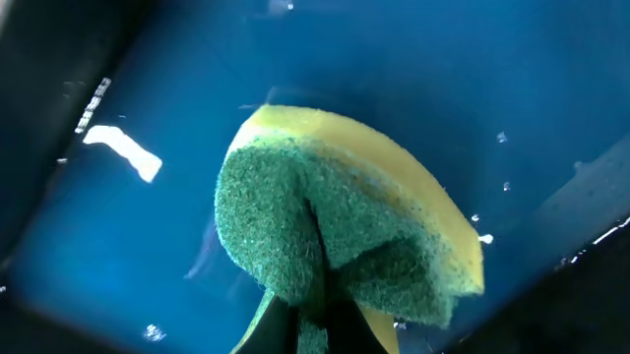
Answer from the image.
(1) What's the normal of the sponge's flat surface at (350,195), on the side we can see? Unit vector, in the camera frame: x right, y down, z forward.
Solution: (-0.11, 0.31, -0.94)
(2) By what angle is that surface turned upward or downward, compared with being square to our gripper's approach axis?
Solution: 7° up.
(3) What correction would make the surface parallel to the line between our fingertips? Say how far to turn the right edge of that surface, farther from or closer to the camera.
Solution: Turn it 6° farther from the camera.
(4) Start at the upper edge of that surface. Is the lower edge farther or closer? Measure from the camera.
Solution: Farther.
